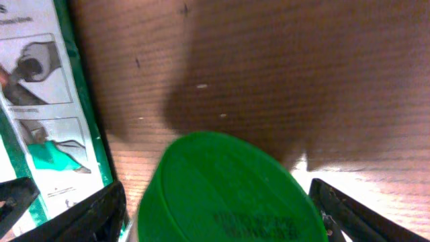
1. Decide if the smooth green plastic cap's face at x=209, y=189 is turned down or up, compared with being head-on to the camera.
Up.
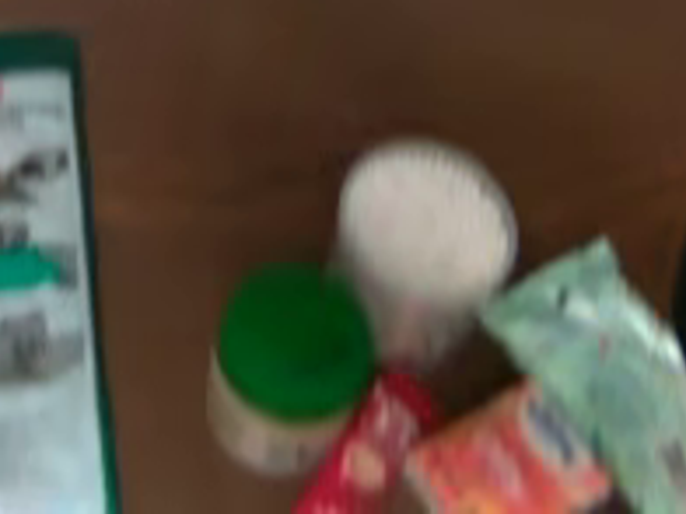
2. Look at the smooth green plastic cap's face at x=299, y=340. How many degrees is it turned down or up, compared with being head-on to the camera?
Up by 19°.
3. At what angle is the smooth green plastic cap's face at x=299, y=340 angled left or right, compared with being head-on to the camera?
Right by 6°.
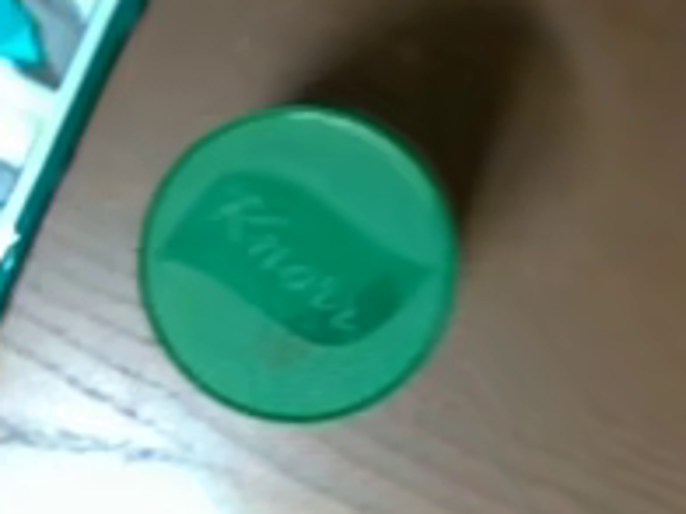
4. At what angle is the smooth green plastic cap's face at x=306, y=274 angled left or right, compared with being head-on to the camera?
Left by 7°.
